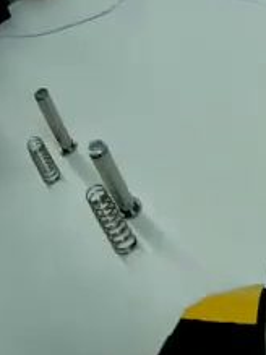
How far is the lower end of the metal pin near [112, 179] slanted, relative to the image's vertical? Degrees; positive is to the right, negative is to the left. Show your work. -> Ends: lower [134, 215]; upper [92, 141]
Result: 30
